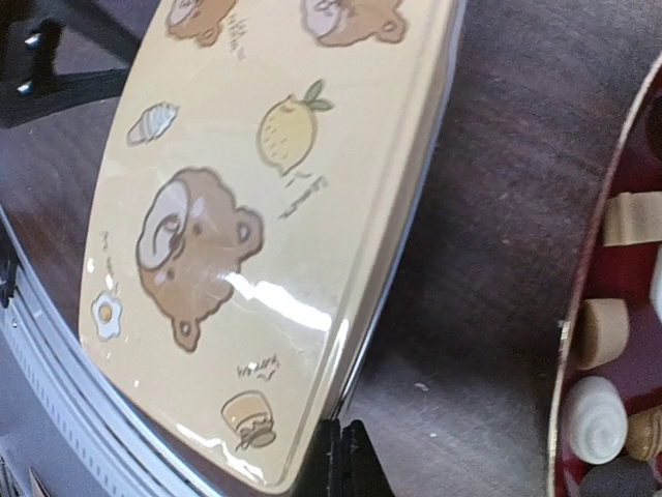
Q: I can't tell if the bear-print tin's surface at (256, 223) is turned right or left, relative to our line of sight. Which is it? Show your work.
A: Normal (right, down, forward): x=-0.34, y=0.02, z=-0.94
Result: Left
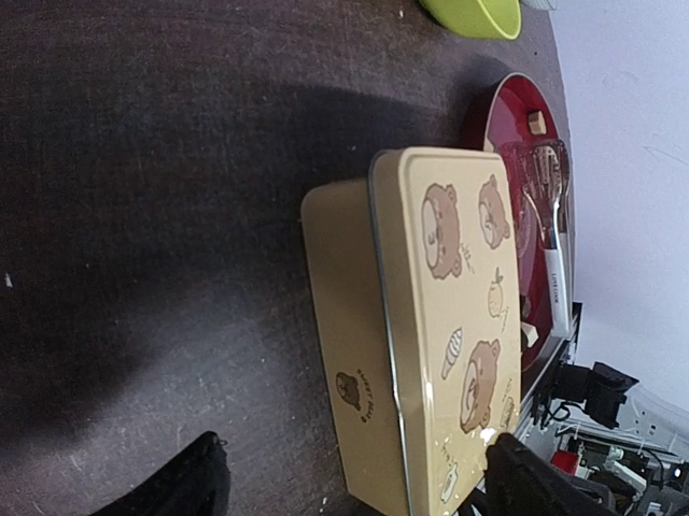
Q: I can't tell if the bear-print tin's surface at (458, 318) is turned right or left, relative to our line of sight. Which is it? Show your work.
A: Normal (right, down, forward): x=0.72, y=0.01, z=-0.69
Result: Right
